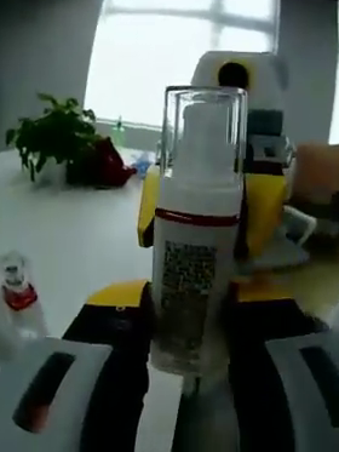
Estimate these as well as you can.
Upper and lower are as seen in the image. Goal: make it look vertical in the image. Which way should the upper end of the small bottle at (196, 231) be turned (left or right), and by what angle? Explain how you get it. Ends: upper (206, 86); lower (182, 374)
Result: turn it 5° left
